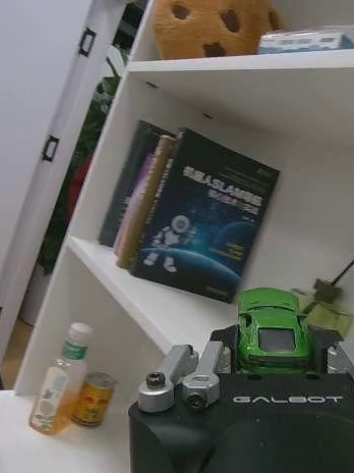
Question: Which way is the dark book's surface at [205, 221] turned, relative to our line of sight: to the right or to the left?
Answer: Right

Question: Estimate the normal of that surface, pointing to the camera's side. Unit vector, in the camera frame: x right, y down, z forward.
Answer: [0.33, 0.13, -0.94]

